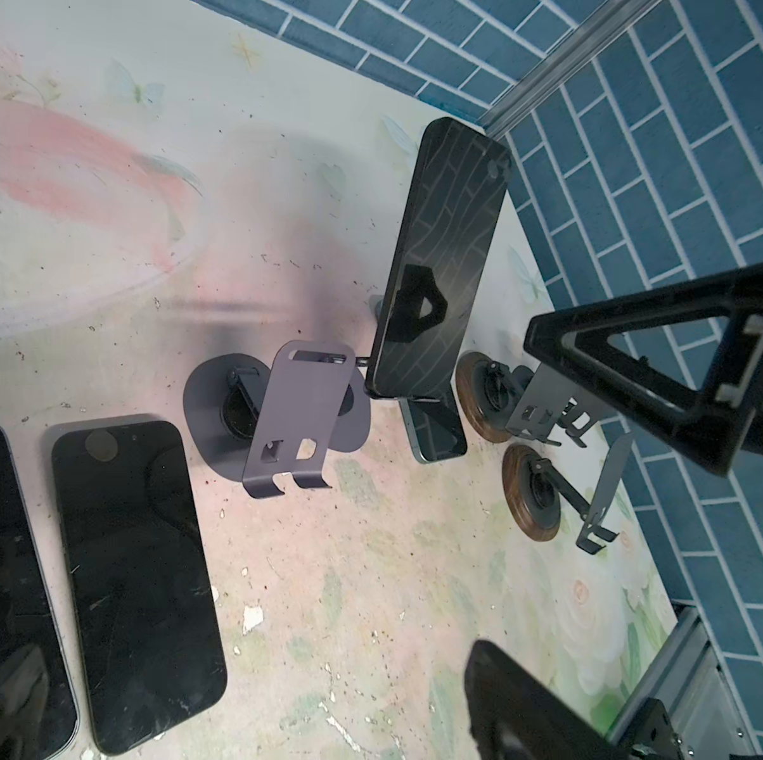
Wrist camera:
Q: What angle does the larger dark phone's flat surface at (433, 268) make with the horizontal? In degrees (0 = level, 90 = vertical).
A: 35 degrees
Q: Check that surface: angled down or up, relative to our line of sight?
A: down
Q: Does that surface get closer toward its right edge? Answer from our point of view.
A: no
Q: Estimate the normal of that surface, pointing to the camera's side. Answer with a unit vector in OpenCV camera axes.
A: [0.68, 0.26, -0.68]
